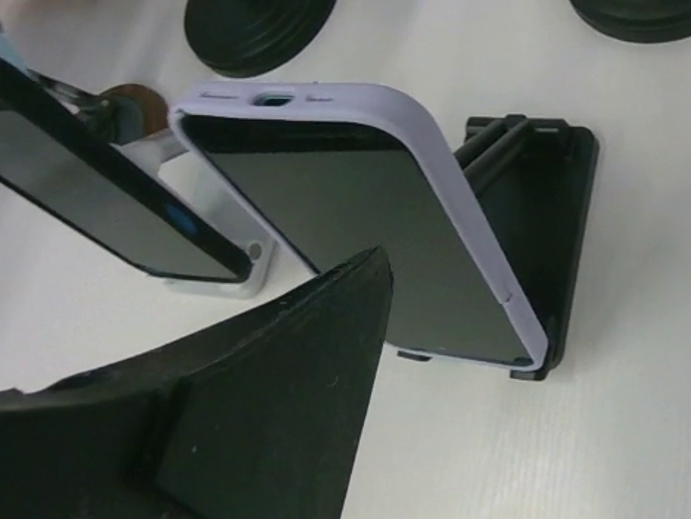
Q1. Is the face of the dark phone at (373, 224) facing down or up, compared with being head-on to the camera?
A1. Down.

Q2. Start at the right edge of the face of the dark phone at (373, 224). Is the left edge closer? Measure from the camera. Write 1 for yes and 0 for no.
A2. 0

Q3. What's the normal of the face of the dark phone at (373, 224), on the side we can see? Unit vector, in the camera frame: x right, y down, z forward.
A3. (-0.38, 0.84, -0.39)

